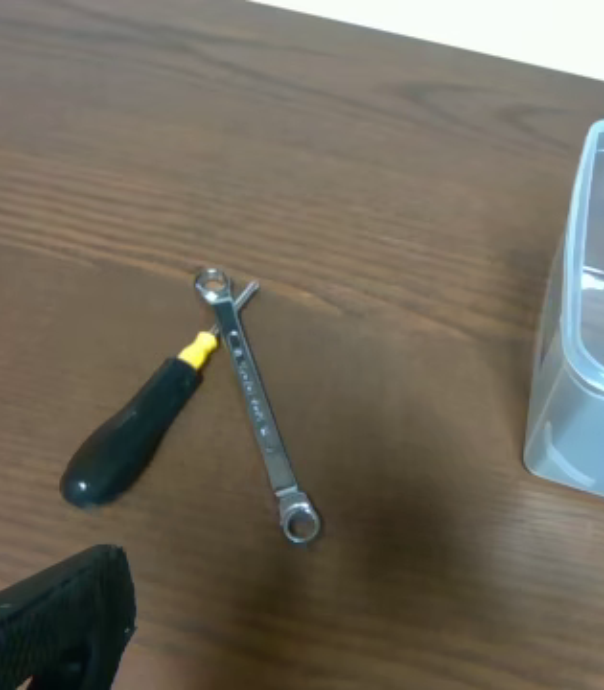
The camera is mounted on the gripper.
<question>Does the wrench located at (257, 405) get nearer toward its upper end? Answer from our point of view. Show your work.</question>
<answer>Ends: upper (210, 267); lower (305, 543)
Axis, lower to upper (right, down, forward): [-0.31, -0.77, 0.55]
Result: no</answer>
